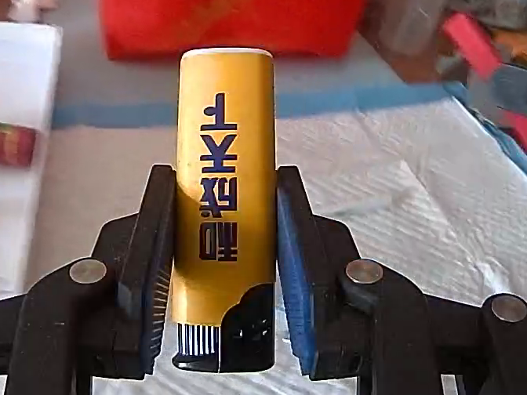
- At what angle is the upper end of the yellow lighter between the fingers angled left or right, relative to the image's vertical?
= 0°
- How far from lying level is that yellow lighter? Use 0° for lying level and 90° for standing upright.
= 41°
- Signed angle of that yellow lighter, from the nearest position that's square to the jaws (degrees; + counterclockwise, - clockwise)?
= 0
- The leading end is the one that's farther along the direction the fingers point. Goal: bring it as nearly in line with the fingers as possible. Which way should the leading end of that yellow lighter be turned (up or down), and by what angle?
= turn it down by 59°
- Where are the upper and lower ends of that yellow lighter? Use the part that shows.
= <227, 48> and <225, 371>
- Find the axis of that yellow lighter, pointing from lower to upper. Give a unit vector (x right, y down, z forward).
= (0.00, -1.00, 0.01)
